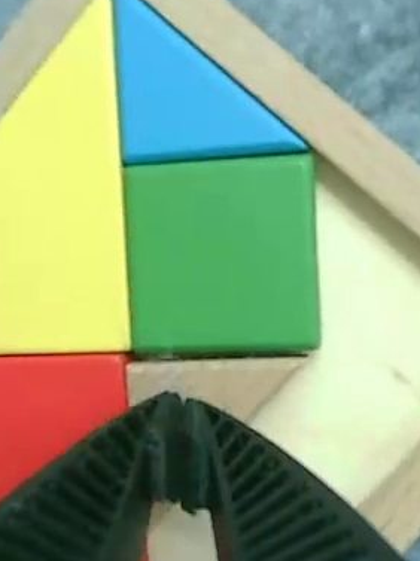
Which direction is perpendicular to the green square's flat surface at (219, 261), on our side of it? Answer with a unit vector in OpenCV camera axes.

(-0.19, 0.03, -0.98)

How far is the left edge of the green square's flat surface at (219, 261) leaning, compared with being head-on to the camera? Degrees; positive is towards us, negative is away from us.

-10

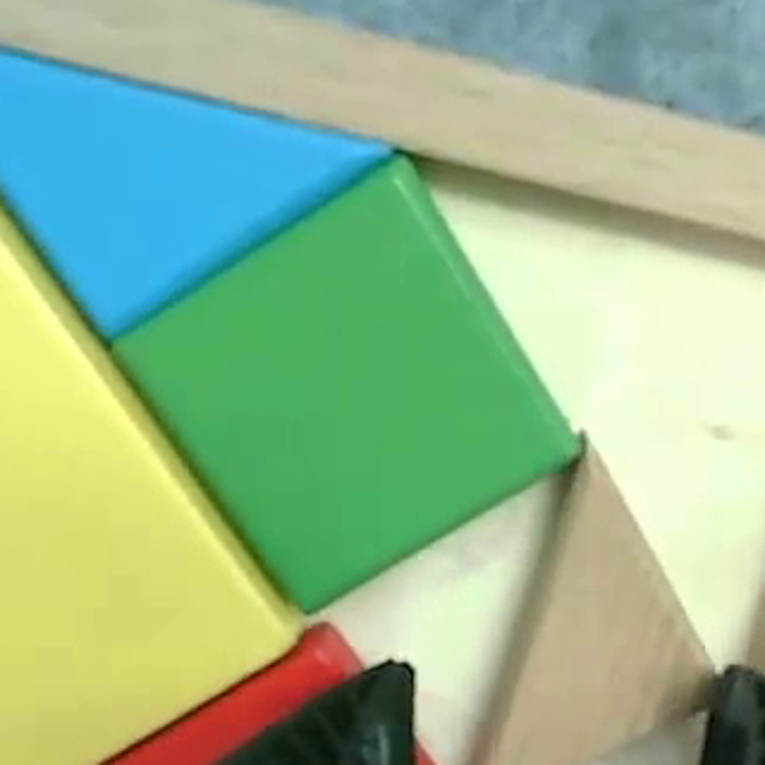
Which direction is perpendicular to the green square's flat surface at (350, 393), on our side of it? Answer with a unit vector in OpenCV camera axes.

(-0.13, 0.17, -0.98)

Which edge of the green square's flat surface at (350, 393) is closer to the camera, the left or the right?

the right edge

